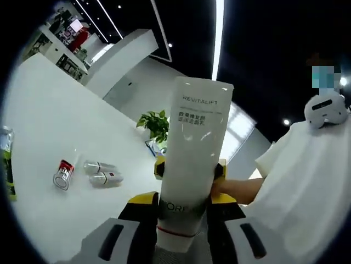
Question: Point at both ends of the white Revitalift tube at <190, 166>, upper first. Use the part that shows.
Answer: <204, 78> and <170, 250>

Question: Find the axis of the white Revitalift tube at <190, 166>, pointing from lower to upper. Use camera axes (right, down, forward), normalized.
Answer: (0.17, -0.99, -0.01)

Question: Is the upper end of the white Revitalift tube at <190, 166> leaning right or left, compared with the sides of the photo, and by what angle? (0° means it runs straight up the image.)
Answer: right by 11 deg

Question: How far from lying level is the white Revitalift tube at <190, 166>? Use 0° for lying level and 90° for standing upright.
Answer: 56 deg

